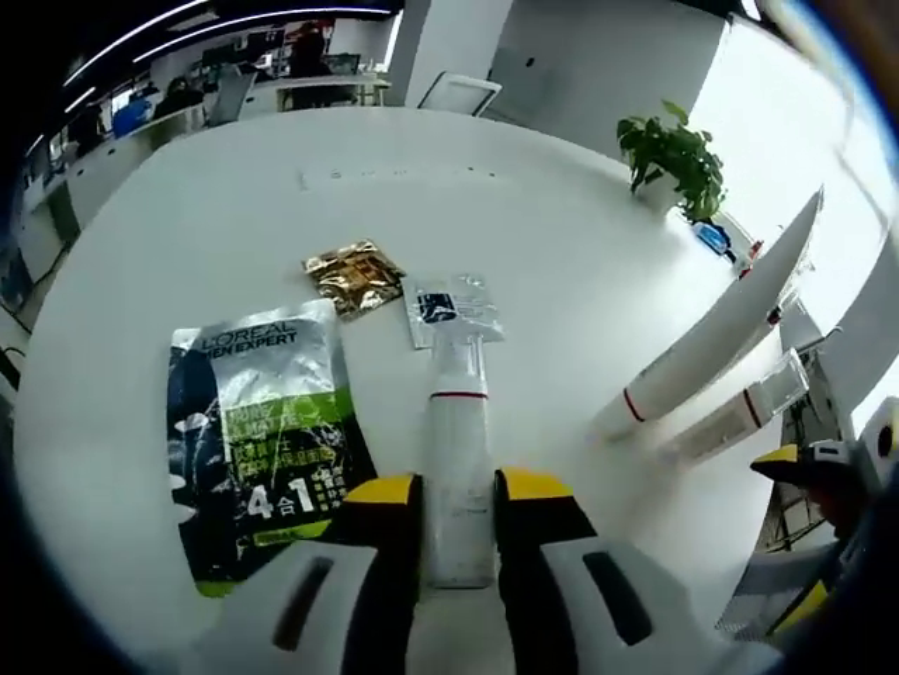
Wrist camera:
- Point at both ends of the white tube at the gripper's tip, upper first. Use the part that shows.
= (x=459, y=326) and (x=460, y=587)
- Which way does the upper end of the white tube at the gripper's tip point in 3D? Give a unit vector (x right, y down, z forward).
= (0.02, -0.74, 0.67)
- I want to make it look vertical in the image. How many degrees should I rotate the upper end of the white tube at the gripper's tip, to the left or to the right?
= 0°
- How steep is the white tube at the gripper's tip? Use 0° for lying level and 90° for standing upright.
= 3°
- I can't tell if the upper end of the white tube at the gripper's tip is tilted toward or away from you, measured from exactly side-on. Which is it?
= away
